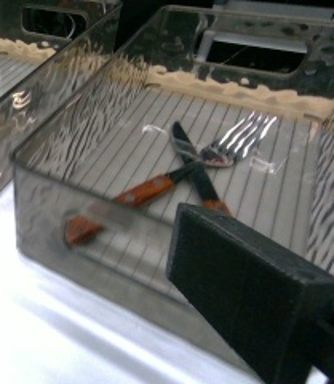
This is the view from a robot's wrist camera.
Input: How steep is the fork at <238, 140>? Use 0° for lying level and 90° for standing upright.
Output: 0 degrees
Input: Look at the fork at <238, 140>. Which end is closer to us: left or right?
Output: left
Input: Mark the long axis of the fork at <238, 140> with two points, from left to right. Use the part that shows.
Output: <209, 166> and <270, 113>
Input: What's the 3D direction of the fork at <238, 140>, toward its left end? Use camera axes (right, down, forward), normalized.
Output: x=-0.53, y=0.49, z=-0.69
